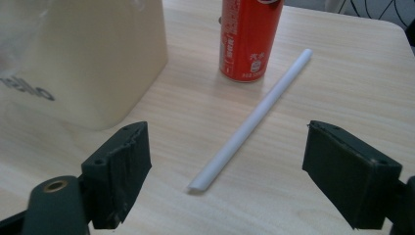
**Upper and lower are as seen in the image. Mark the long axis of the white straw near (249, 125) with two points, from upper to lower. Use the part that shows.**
(311, 50) and (192, 193)

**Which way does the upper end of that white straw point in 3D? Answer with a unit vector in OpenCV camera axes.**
x=0.62, y=-0.62, z=0.48

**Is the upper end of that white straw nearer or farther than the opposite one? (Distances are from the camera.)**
farther

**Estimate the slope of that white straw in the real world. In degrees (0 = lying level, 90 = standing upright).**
0 degrees

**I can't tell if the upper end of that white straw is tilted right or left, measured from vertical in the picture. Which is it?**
right

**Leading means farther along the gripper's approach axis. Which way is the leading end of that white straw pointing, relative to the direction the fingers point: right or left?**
right

